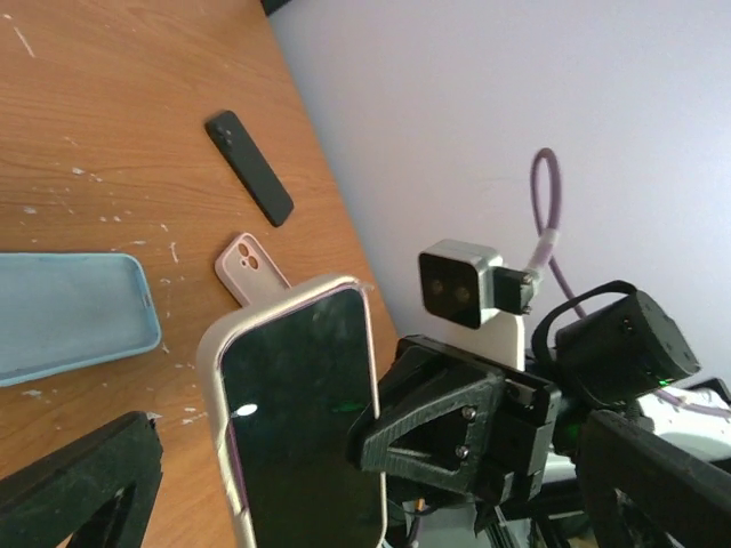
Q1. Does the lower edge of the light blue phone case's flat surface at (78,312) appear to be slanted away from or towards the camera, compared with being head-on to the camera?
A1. Towards the camera

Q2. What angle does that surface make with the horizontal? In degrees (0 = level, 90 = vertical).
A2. 2 deg

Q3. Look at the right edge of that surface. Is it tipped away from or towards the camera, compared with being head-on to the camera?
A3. Away from the camera

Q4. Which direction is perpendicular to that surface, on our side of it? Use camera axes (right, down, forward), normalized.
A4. x=0.86, y=-0.32, z=-0.39

